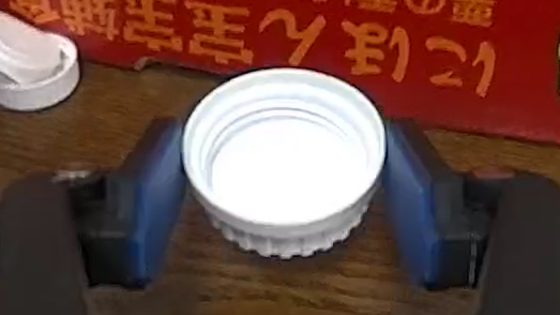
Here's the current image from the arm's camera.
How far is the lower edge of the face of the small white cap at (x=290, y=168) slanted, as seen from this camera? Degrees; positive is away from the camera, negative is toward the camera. -36
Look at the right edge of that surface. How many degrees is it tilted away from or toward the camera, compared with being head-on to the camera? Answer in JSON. {"direction": "toward", "degrees": 2}
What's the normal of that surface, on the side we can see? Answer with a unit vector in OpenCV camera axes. x=-0.03, y=-0.59, z=-0.80
